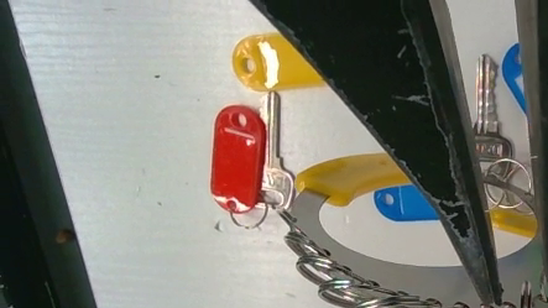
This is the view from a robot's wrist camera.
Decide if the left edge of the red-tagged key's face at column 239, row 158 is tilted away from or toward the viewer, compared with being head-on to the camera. away from the viewer
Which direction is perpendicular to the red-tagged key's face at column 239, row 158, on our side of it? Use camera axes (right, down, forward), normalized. [-0.40, 0.10, -0.91]
